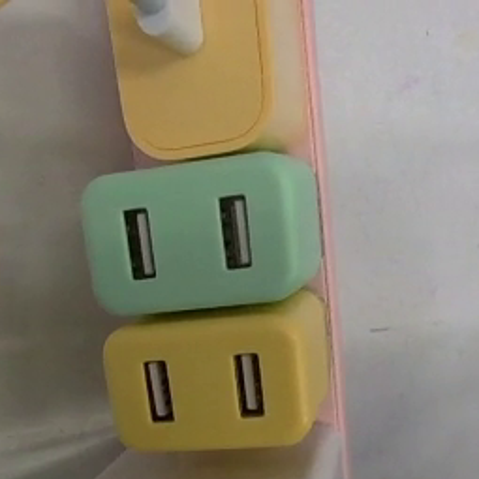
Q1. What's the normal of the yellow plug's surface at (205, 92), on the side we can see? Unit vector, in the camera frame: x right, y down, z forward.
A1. (-0.20, 0.01, -0.98)

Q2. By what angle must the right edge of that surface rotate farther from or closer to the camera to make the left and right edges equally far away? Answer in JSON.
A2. {"turn": "farther", "degrees": 14}

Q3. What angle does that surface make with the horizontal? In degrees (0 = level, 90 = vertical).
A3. 52°

